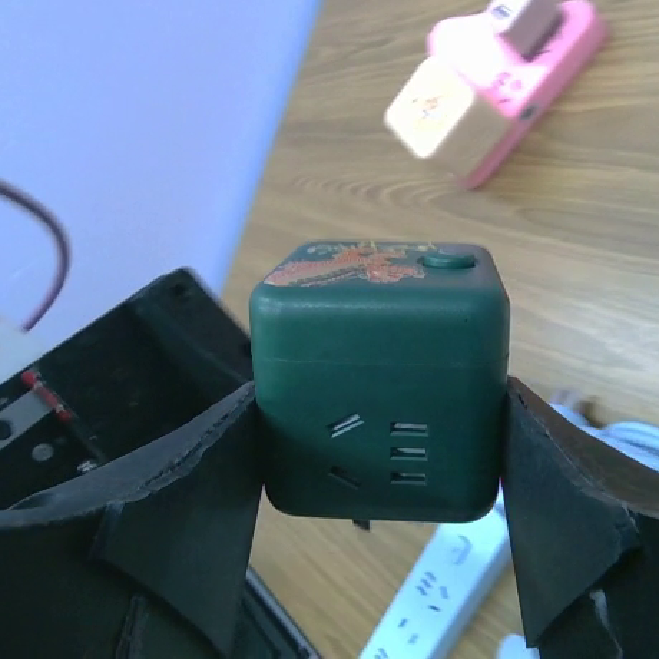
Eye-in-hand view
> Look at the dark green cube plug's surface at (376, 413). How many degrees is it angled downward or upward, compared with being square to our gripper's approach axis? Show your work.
Normal (right, down, forward): x=-0.20, y=0.35, z=-0.92
Fingers: x=0.08, y=-0.78, z=0.62
Result: 31° up.
